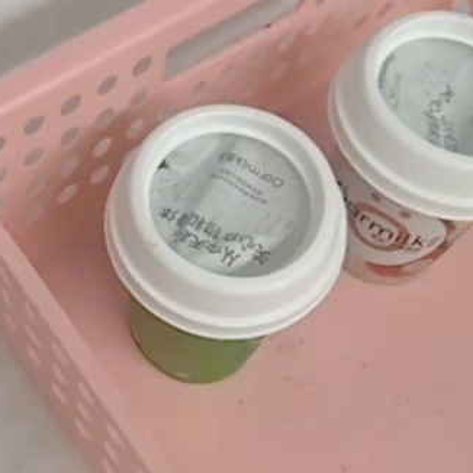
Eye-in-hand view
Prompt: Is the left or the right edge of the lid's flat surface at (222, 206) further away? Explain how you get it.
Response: Normal (right, down, forward): [0.15, -0.45, -0.88]
Result: the right edge

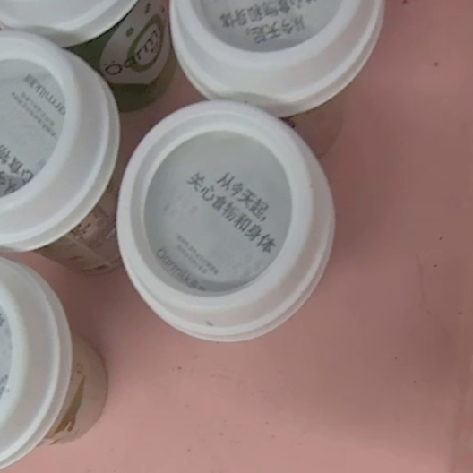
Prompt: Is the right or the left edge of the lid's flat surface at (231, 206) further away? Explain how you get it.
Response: Normal (right, down, forward): [-0.15, -0.25, -0.96]
Result: the left edge

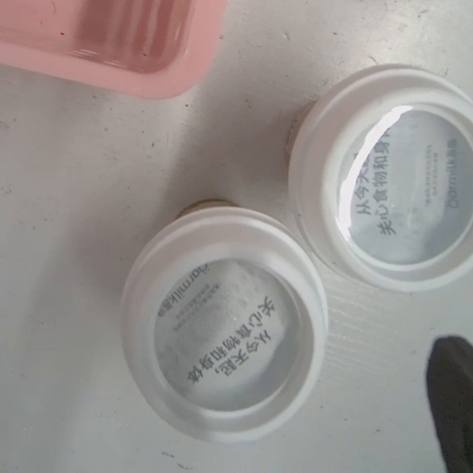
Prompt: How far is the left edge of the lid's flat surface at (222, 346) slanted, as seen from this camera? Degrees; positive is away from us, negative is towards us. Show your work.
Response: Normal (right, down, forward): [0.14, 0.33, -0.93]
Result: -7

